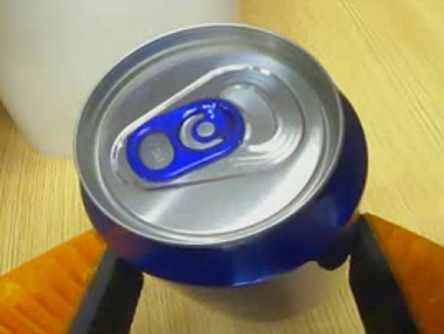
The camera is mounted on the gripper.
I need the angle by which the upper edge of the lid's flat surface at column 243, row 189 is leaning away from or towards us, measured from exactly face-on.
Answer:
away from us by 5°
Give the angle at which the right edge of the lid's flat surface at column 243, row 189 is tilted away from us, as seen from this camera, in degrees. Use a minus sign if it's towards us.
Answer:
-7
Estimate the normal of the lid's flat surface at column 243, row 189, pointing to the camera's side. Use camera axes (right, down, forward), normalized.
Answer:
(-0.16, -0.13, -0.98)
